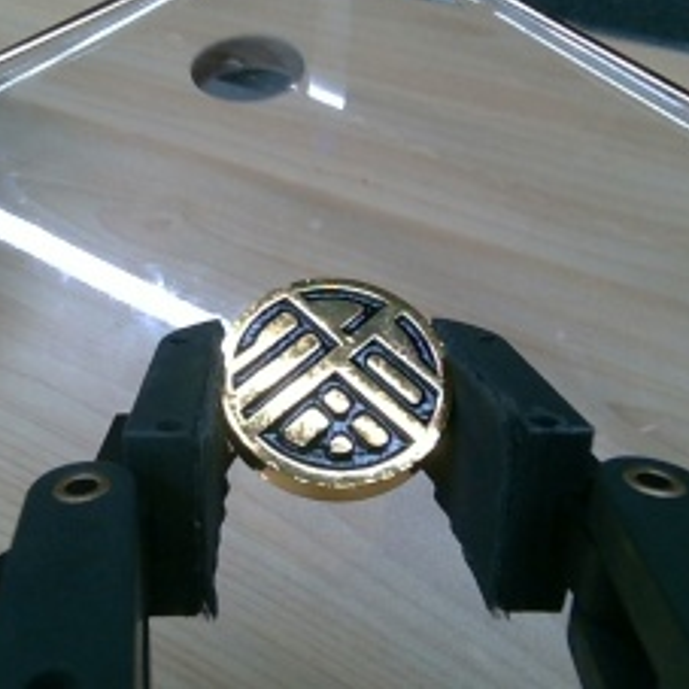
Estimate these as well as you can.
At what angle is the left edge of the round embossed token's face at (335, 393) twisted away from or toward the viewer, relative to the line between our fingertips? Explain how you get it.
Normal (right, down, forward): x=0.04, y=-0.51, z=-0.86
Line between the fingertips: x=0.99, y=0.00, z=0.12
Result: Away from the viewer by 3 degrees.
